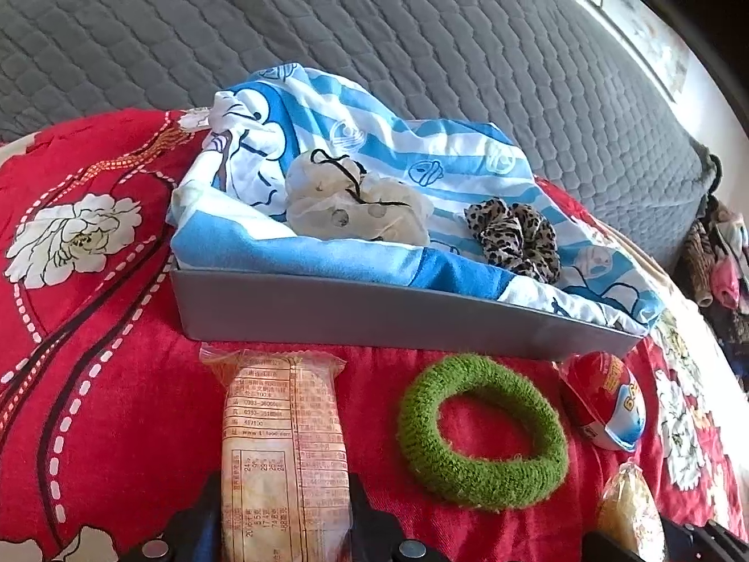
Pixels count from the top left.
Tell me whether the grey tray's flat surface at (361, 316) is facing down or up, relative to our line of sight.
Down

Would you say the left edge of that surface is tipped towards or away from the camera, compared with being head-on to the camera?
Towards

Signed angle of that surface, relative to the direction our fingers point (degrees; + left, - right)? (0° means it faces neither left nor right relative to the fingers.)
-3

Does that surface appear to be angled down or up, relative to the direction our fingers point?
Down

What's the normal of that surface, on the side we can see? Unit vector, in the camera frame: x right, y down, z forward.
(0.19, 0.64, -0.74)

